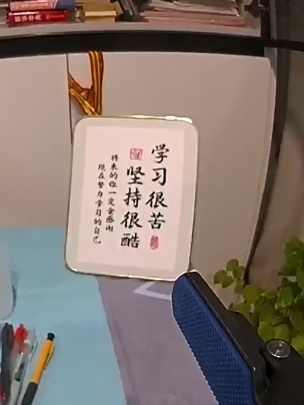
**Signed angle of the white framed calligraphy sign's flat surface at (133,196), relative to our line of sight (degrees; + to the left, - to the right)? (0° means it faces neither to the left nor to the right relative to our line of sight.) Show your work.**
Normal (right, down, forward): [-0.01, 0.02, -1.00]
Result: 3

